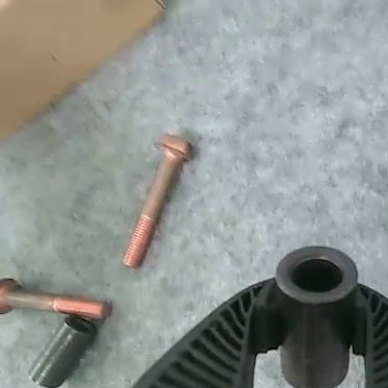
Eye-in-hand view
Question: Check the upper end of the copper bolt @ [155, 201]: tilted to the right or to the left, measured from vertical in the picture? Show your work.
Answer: Ends: upper [180, 138]; lower [130, 267]
Result: To the right.

